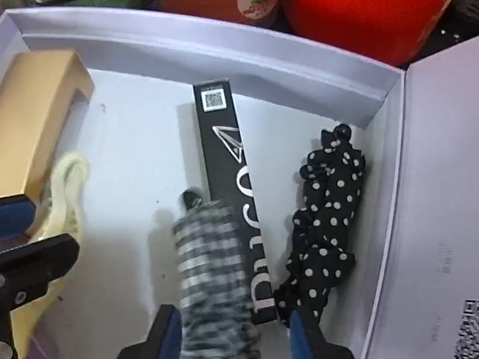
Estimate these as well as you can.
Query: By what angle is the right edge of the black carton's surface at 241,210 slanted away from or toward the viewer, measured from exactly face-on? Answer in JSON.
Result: {"direction": "toward", "degrees": 3}
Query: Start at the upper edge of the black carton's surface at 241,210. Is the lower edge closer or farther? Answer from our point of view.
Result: Closer
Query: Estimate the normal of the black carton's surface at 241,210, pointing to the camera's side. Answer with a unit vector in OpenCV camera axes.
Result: (-0.05, -0.33, -0.94)
